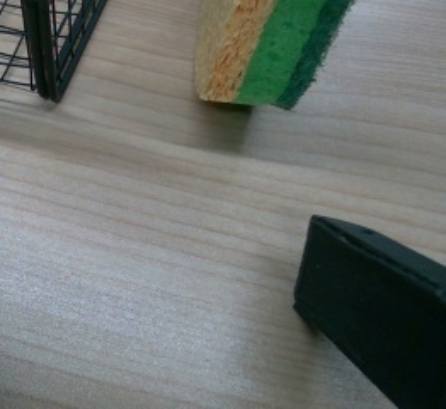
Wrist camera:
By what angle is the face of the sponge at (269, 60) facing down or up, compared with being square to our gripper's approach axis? 27° down
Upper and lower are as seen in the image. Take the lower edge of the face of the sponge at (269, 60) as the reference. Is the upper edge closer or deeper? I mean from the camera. closer
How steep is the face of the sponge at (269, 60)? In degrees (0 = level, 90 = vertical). 72°
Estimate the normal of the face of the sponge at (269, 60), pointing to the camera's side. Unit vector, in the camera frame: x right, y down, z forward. (0.05, 0.69, -0.72)
